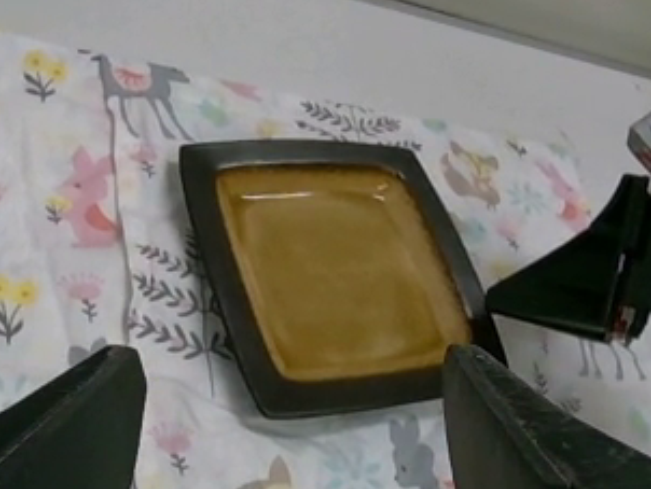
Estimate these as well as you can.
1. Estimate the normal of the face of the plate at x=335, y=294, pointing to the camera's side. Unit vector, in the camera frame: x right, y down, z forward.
x=0.42, y=-0.54, z=-0.73
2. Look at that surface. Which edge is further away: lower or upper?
upper
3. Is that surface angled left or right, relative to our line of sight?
right
